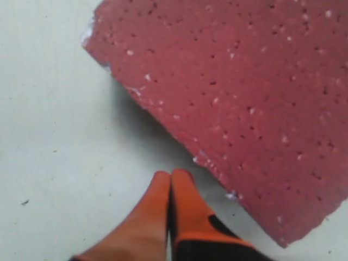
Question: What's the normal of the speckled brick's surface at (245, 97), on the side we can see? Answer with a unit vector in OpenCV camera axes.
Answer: [-0.06, 0.16, -0.99]

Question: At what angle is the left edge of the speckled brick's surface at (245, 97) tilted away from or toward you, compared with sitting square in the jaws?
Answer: Away by 4°

